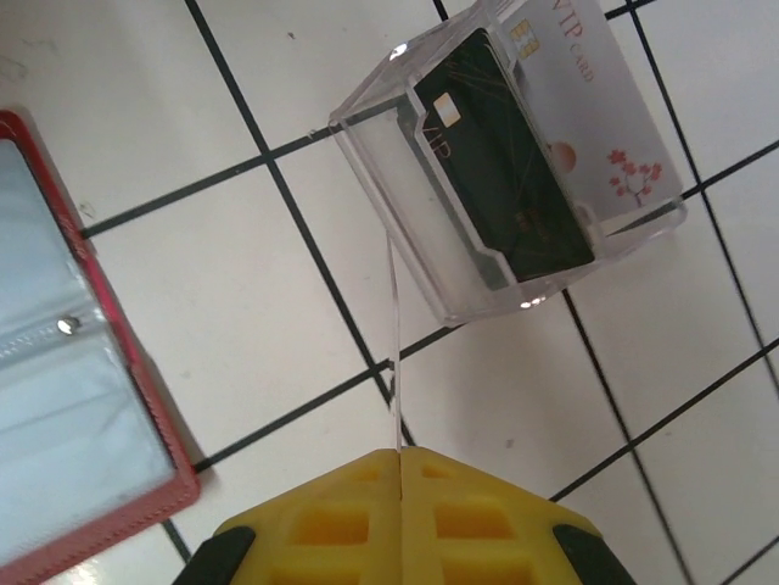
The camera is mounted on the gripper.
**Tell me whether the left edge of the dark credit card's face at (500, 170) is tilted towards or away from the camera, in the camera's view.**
away from the camera

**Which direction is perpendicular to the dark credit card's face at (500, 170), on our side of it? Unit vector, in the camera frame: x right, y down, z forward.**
[-0.67, 0.47, -0.58]

